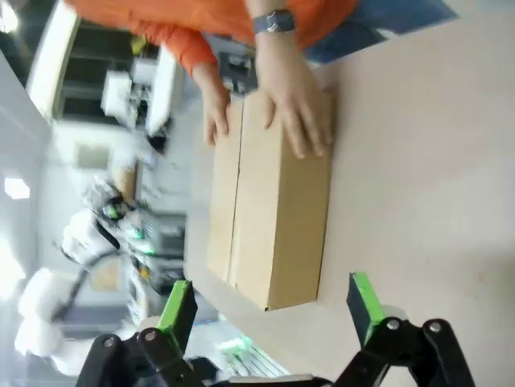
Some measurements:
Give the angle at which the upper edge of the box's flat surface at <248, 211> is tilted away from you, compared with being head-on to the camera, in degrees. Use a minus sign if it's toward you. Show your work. Normal (right, down, forward): [-0.85, -0.05, -0.52]
Result: 2
